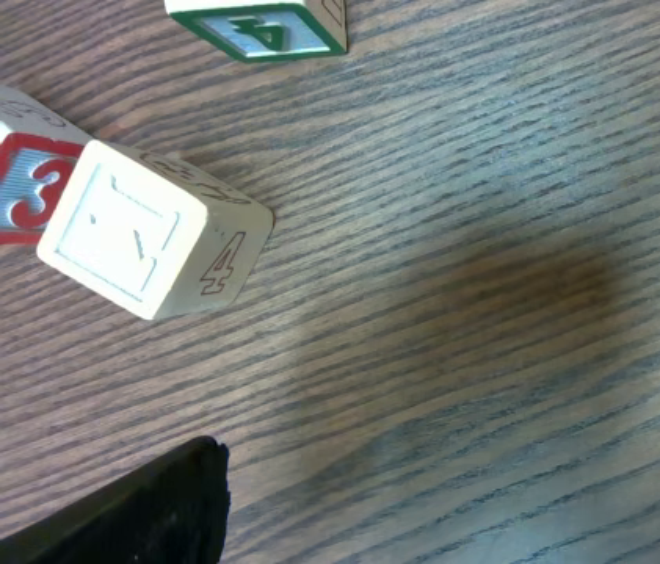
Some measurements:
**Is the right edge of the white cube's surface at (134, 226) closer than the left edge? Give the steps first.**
Normal (right, down, forward): (-0.35, 0.08, -0.93)
Result: Yes

